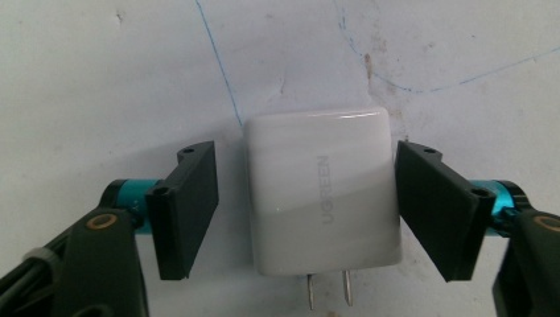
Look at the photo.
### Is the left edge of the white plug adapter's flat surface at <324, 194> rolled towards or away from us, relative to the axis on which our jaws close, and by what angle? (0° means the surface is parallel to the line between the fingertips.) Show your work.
Normal (right, down, forward): x=-0.02, y=-0.07, z=-1.00
Line between the fingertips: x=1.00, y=0.00, z=0.00
Result: 1° away.

